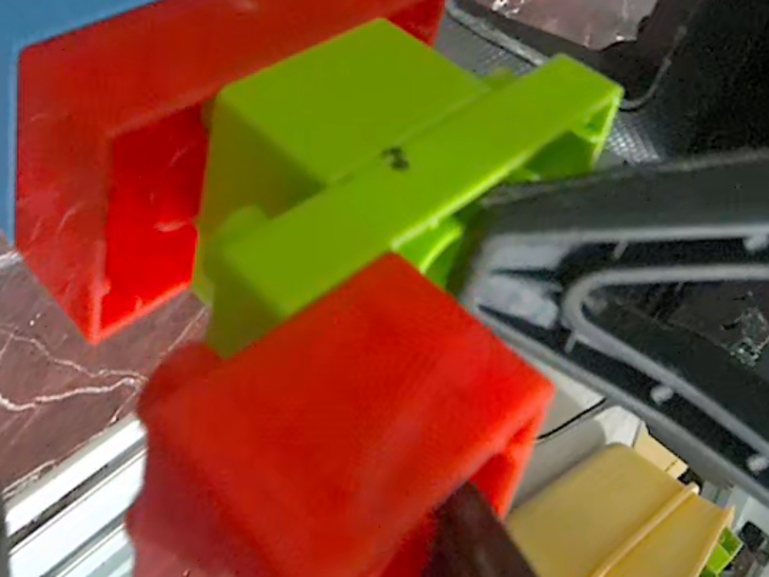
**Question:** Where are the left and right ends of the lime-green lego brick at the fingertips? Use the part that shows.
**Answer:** (195,311) and (616,83)

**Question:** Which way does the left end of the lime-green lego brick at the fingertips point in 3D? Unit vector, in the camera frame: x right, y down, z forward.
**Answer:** [-0.69, 0.39, -0.61]

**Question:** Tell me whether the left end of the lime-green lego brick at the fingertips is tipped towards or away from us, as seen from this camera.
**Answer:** Towards

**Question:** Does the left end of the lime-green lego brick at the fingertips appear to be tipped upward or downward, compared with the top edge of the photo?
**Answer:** Down

